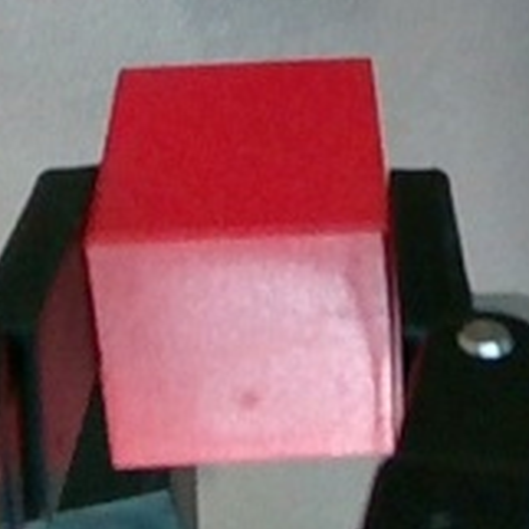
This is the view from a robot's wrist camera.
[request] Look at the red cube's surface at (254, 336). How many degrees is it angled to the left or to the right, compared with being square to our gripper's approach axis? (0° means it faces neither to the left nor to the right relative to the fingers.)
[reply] 2° left
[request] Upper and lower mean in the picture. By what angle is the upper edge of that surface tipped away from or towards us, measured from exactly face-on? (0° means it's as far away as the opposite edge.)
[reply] 38° towards
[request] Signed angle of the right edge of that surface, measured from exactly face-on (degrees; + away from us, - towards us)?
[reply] -5
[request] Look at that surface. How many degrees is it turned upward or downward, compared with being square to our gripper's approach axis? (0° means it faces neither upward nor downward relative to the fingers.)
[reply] 7° down
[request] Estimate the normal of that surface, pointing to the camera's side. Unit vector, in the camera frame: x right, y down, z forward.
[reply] x=-0.07, y=0.57, z=-0.82
